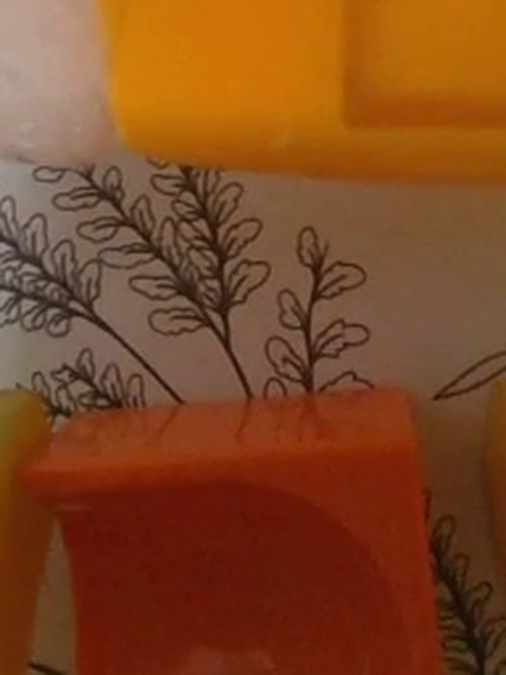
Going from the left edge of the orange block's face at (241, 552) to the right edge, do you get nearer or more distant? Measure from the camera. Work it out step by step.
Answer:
Normal (right, down, forward): x=-0.13, y=0.47, z=-0.87
Result: Nearer
